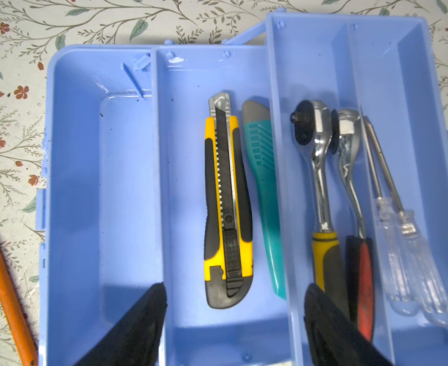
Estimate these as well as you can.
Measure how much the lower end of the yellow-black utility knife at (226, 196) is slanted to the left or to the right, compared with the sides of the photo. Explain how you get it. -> Ends: lower (234, 307); upper (218, 92)
Result: Right by 4 degrees
